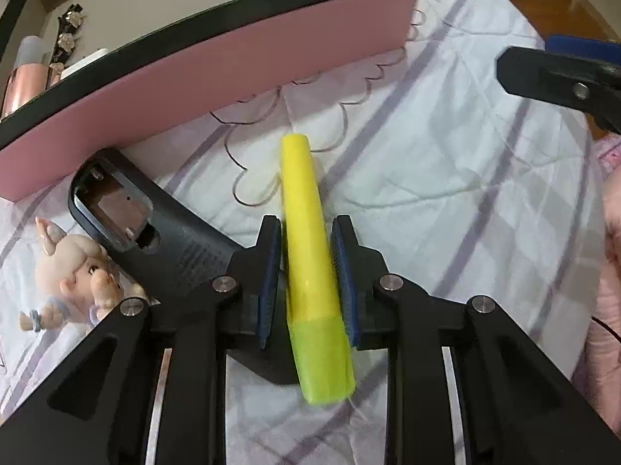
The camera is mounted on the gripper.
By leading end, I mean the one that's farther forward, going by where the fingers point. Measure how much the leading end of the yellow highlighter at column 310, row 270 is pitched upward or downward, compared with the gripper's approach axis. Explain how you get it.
Ends: upper column 293, row 134; lower column 328, row 403
Axis, lower to upper (right, down, forward): (-0.12, -0.90, 0.43)
Fingers: (-0.03, -0.52, 0.85)
Result: Up by 33°

